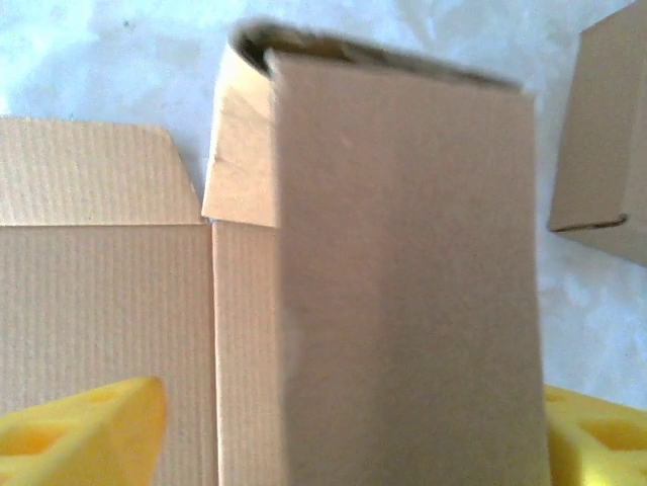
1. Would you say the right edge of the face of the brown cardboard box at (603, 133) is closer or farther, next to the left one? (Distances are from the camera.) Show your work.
Normal (right, down, forward): (-0.92, -0.28, -0.27)
Result: closer
